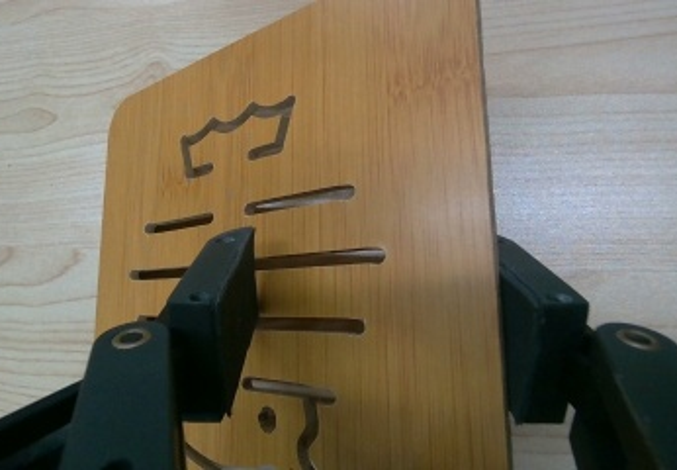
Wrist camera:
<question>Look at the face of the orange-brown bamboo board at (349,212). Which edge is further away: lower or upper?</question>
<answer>Upper</answer>
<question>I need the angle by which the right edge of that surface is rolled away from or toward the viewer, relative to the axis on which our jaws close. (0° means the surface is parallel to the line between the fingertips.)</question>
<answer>29 deg toward</answer>
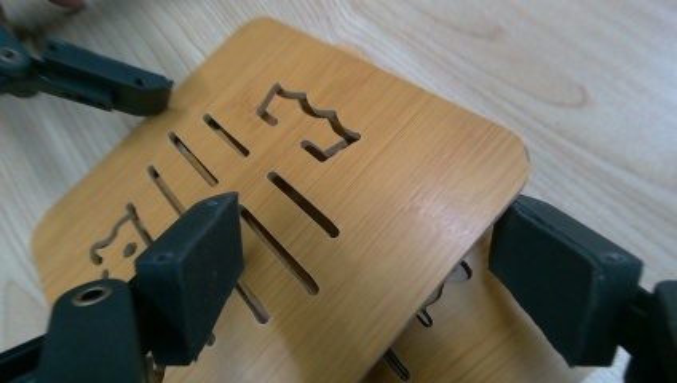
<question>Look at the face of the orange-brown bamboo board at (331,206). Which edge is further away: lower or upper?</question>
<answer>Upper</answer>
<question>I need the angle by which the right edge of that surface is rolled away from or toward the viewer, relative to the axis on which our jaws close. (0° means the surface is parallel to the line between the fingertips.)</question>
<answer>17 deg toward</answer>
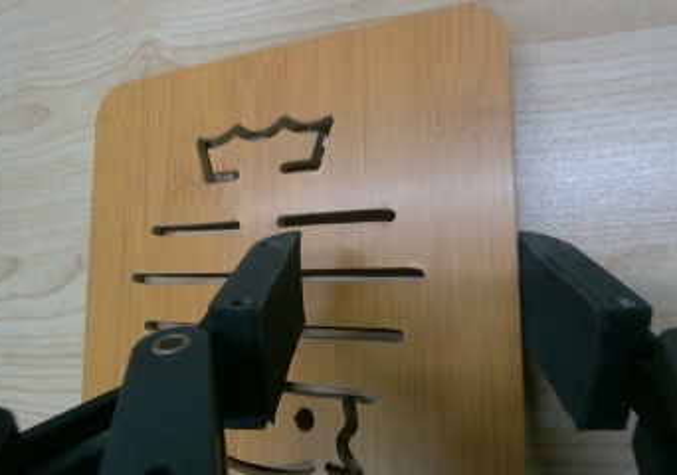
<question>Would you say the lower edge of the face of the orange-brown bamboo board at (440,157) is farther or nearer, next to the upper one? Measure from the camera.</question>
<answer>Nearer</answer>
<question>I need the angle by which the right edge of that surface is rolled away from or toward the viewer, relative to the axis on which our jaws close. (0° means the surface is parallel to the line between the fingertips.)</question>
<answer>20 deg toward</answer>
